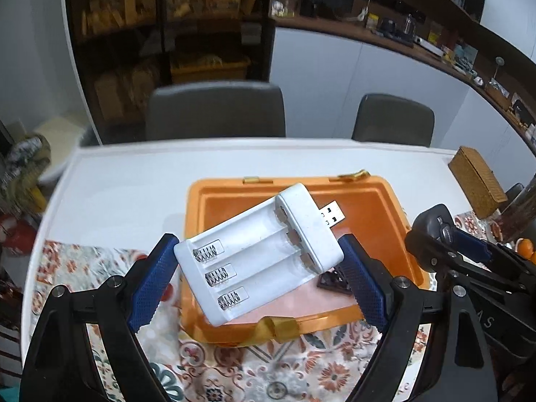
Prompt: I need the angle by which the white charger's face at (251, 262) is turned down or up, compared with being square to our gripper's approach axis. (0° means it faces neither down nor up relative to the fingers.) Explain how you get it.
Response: Normal (right, down, forward): x=0.02, y=-0.30, z=-0.95
Fingers: x=-0.05, y=-0.37, z=0.93
Result: Up by 39°

